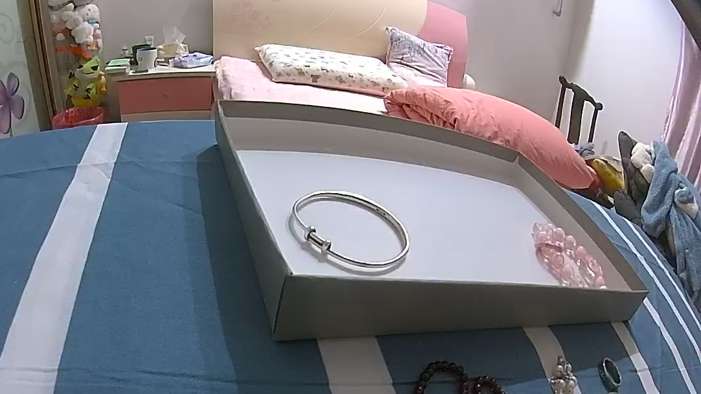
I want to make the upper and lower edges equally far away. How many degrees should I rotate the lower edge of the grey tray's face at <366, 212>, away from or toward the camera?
turn it away from the camera by 60°
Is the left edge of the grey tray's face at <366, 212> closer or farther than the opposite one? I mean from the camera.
closer
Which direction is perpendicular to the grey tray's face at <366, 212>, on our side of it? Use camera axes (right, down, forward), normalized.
(0.25, -0.85, -0.45)
